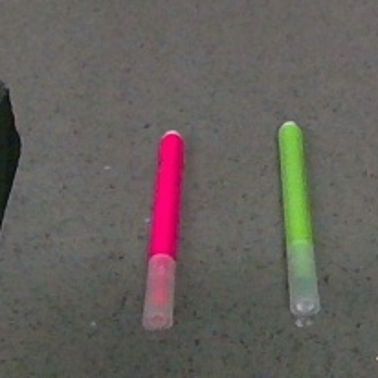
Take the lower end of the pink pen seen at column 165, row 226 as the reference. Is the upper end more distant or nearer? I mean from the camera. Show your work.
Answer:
Ends: upper column 172, row 131; lower column 157, row 329
Axis, lower to upper (right, down, forward): [0.03, -0.78, 0.63]
Result: more distant
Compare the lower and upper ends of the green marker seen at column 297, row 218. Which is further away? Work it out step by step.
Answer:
Ends: lower column 306, row 323; upper column 288, row 121
Axis, upper to lower (right, down, forward): [-0.04, 0.77, -0.63]
Result: the upper end
